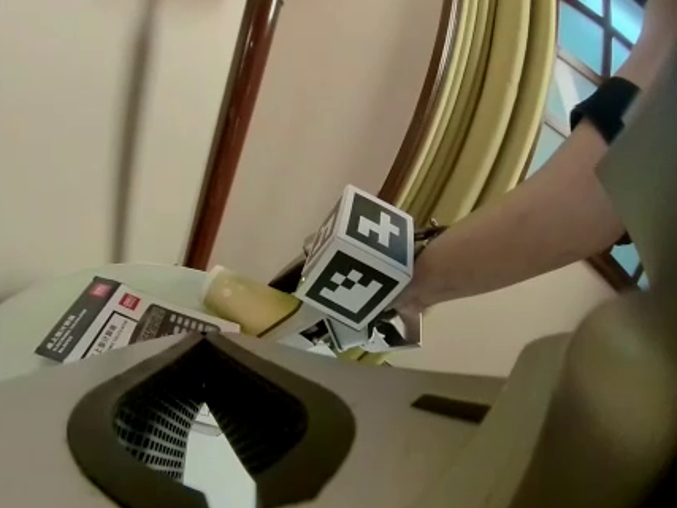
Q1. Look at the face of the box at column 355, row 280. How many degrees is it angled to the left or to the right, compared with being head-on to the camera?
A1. 3° left

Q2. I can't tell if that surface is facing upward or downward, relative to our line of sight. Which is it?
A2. Down

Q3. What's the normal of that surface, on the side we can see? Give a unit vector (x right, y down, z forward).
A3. [-0.08, 0.60, -0.80]

